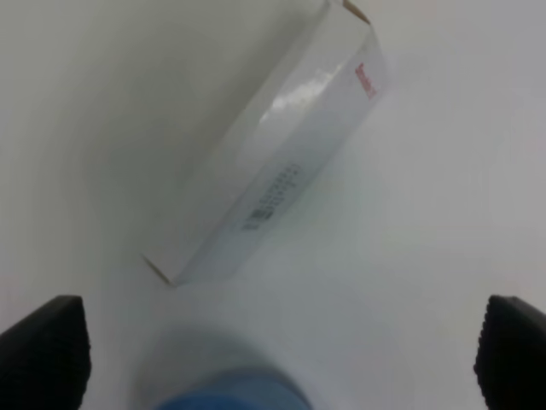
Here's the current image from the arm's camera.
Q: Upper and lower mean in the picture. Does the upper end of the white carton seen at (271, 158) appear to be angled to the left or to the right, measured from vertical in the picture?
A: right
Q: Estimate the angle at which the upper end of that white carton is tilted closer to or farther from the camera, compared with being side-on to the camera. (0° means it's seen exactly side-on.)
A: closer by 7°
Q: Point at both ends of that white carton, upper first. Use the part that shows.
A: (373, 20) and (174, 288)
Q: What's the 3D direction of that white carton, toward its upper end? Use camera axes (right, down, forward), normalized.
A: (0.60, -0.78, -0.18)
